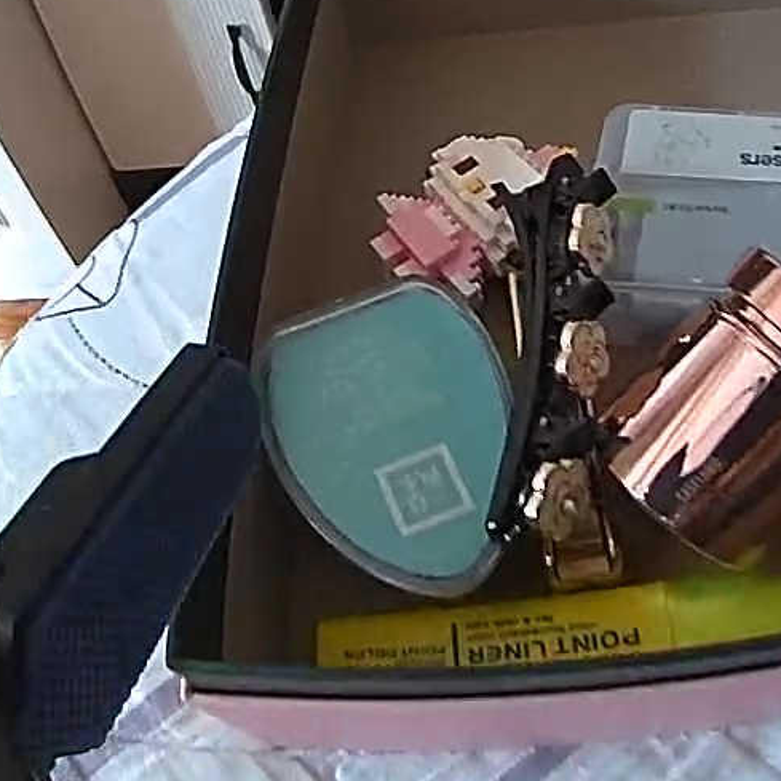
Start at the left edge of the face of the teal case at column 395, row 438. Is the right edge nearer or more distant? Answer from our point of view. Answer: Nearer.
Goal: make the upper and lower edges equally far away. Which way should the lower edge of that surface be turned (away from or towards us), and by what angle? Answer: Turn it 22 degrees away from us.
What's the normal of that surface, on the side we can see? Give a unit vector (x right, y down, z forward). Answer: x=-0.22, y=-0.42, z=-0.88
